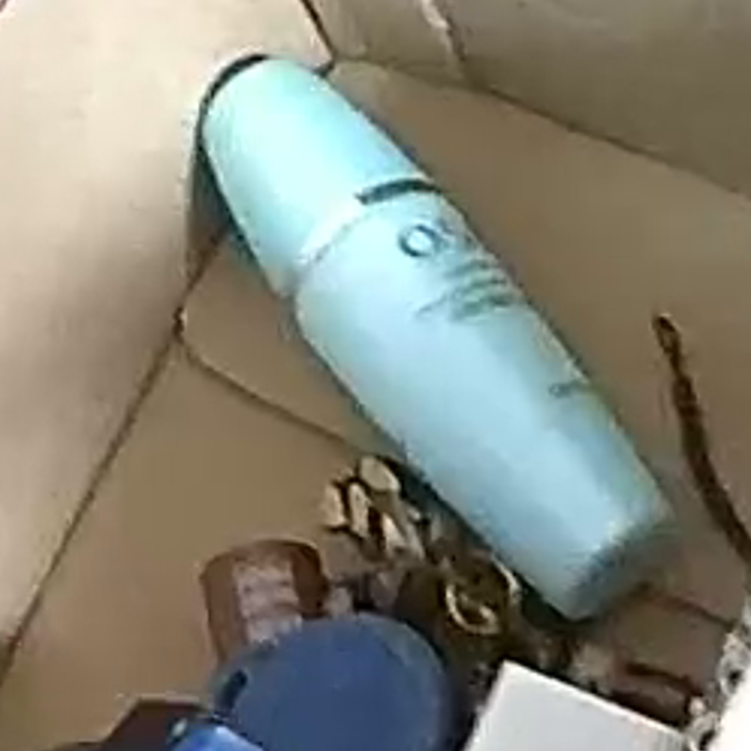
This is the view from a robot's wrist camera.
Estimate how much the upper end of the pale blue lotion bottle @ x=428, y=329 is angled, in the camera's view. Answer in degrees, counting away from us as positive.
28
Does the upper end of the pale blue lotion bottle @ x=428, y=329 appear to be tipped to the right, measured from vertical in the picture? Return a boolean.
False
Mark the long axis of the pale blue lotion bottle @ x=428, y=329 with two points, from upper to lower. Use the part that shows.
x=236, y=65 and x=631, y=587
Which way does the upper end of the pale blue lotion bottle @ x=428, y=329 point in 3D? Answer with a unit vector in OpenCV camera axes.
(-0.53, -0.72, 0.45)
